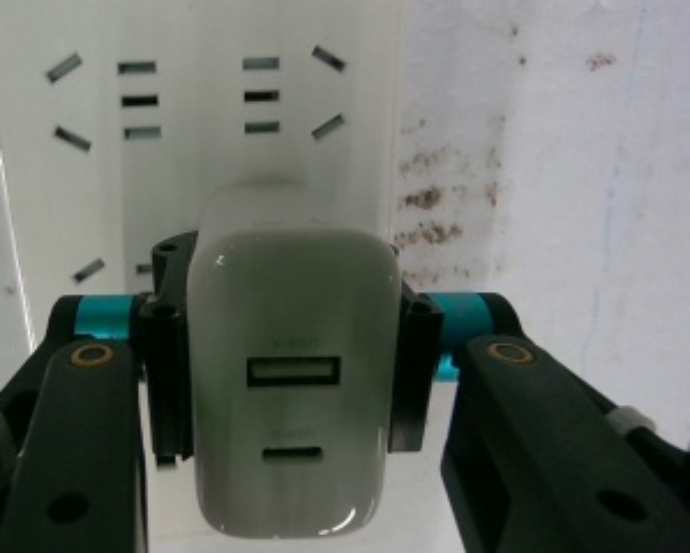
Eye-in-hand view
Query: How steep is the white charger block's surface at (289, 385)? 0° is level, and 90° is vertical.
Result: 6 degrees
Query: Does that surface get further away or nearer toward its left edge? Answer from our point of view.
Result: nearer
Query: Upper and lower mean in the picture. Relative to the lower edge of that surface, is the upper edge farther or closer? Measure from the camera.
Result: closer
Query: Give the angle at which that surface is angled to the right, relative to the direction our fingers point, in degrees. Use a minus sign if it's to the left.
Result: 0
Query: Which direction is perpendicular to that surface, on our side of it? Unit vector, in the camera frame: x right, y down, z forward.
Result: [0.24, 0.24, -0.94]
